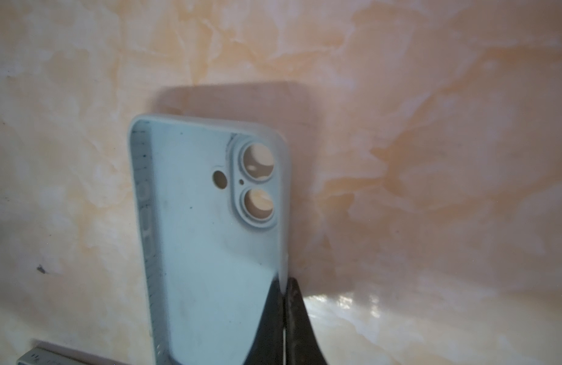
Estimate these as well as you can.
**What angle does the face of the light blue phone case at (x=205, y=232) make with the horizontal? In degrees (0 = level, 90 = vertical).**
2 deg

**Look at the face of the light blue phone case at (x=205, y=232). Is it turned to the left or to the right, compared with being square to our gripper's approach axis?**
left

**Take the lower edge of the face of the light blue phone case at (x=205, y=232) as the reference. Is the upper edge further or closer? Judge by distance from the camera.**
closer

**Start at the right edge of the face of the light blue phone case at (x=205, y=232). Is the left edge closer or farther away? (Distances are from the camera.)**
farther away

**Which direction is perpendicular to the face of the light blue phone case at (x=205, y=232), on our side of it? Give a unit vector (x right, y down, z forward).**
[-0.29, 0.28, -0.92]

